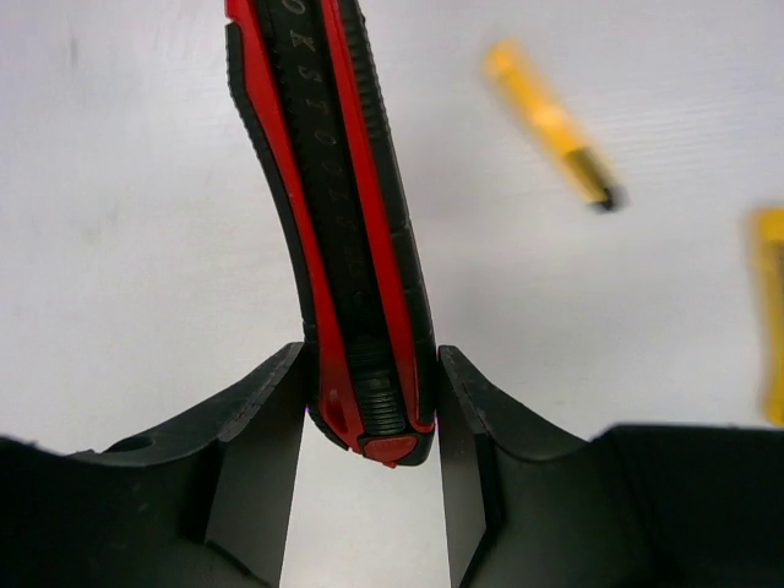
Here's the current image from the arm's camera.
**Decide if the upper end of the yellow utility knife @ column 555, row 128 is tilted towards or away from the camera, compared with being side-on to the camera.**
towards the camera

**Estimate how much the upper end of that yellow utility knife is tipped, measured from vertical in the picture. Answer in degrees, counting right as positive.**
-36

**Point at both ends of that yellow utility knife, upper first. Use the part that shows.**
column 494, row 46 and column 613, row 209

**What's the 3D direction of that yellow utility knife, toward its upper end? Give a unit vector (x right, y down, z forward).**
(-0.65, -0.73, -0.20)

